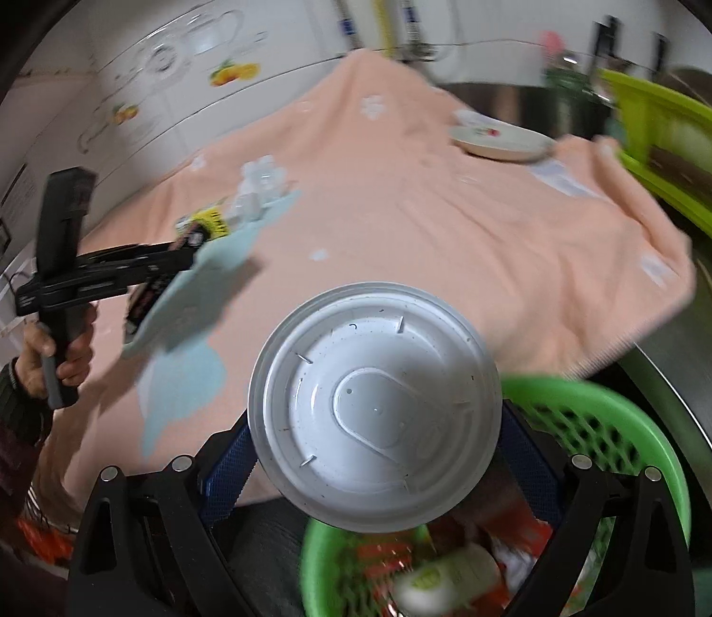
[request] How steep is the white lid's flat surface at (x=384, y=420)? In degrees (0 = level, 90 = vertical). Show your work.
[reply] Normal (right, down, forward): x=-0.08, y=-0.33, z=-0.94
Up: x=-0.29, y=-0.67, z=-0.69
Result: 27°
